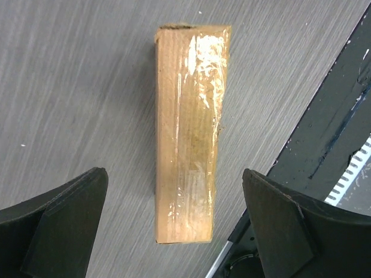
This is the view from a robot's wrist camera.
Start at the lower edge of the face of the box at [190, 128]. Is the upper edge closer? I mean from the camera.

yes

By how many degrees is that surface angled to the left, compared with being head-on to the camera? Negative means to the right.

-3

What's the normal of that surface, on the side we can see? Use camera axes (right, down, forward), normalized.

(0.03, 0.25, -0.97)

